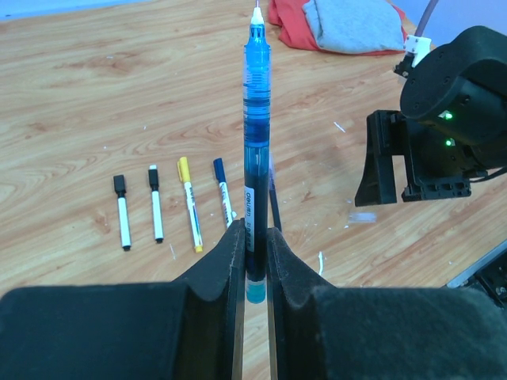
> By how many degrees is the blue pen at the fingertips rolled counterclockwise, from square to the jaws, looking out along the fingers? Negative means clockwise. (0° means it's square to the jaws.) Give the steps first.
Ends: upper <257, 1>; lower <256, 302>
Axis, lower to upper (right, down, forward): (0.00, -0.93, -0.36)
Fingers: (0.03, -0.76, 0.65)
Result: 1
